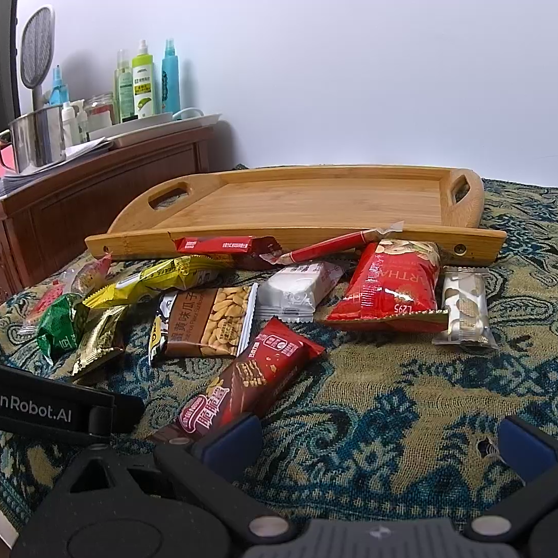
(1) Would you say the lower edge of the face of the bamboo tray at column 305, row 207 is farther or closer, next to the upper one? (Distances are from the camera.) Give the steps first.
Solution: Normal (right, down, forward): x=-0.13, y=-0.89, z=-0.43
Result: Closer
